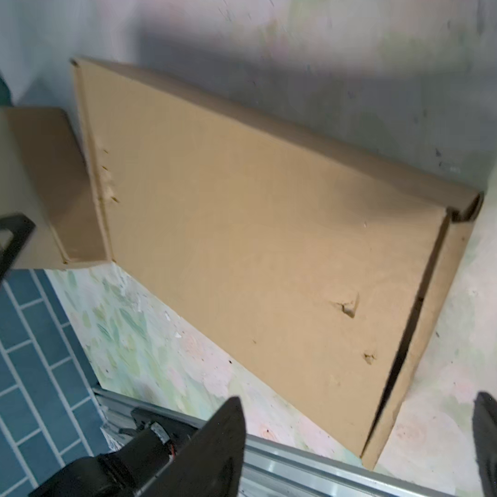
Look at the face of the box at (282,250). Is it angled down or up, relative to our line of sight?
Down.
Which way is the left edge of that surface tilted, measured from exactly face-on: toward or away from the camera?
Away from the camera.
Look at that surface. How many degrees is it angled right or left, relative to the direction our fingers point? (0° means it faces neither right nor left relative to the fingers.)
Left by 31°.
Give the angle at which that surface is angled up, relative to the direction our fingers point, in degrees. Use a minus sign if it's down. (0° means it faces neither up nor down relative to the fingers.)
5
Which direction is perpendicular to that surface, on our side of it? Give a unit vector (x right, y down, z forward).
x=-0.73, y=0.35, z=-0.59
